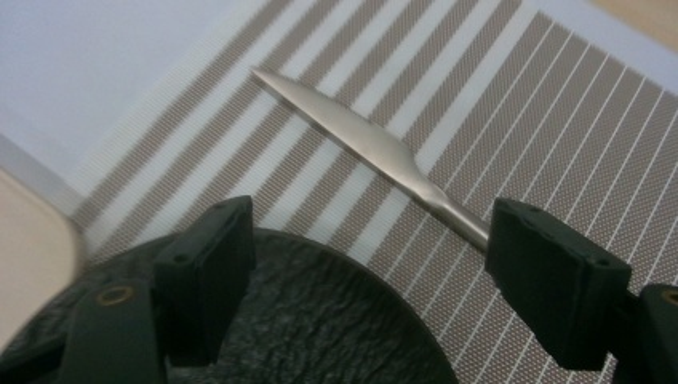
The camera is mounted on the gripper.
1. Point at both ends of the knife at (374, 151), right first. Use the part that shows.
(490, 242) and (259, 60)
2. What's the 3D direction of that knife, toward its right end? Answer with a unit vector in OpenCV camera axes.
[0.77, 0.63, -0.10]
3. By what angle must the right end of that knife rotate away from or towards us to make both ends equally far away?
Turn it 6° away from us.
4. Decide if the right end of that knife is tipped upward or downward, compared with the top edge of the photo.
Downward.
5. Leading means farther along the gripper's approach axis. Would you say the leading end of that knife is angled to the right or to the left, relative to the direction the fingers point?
To the left.
